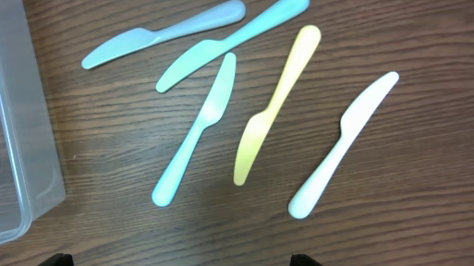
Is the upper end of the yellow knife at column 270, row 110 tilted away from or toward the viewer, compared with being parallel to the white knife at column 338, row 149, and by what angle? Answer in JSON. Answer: {"direction": "toward", "degrees": 2}
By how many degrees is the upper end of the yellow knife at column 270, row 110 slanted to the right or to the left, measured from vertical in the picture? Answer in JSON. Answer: {"direction": "right", "degrees": 29}
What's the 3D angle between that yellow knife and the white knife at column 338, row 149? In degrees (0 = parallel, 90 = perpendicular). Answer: 3 degrees
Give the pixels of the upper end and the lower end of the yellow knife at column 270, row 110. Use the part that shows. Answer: column 316, row 26 and column 230, row 181
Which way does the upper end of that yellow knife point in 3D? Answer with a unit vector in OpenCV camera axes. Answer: (0.47, -0.88, 0.07)
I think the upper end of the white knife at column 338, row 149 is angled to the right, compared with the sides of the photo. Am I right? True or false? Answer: True
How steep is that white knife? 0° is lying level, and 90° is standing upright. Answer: 1 degree
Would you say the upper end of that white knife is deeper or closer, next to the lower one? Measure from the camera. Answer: Deeper
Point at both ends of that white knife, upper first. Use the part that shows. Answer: column 388, row 69 and column 295, row 218
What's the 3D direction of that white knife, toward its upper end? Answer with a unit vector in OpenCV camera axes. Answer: (0.50, -0.86, 0.10)
